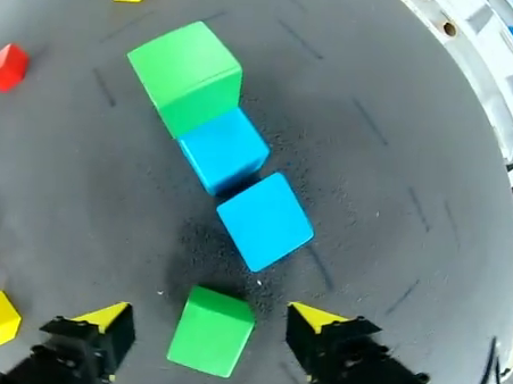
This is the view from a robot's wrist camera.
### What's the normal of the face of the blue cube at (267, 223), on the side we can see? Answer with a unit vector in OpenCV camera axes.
[0.13, -0.12, -0.98]

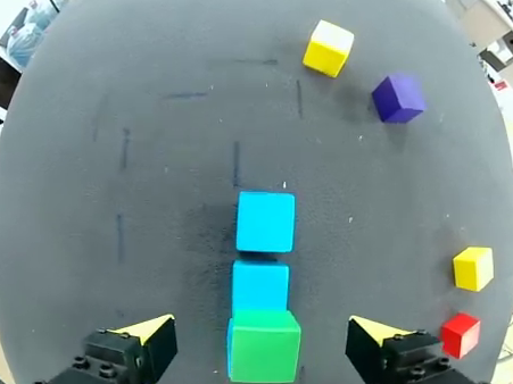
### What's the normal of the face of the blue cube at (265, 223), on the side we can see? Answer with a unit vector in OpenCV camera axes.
[0.06, -0.21, -0.98]

